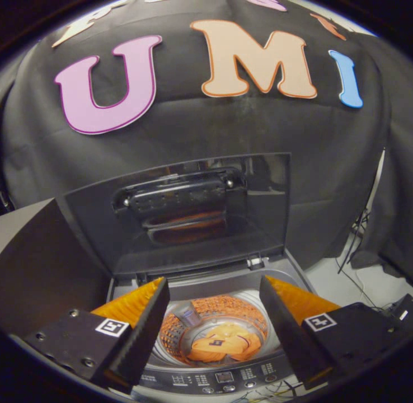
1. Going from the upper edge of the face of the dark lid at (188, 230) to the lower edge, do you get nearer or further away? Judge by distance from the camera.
Further away
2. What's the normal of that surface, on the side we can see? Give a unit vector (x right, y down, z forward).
x=0.16, y=0.41, z=-0.90
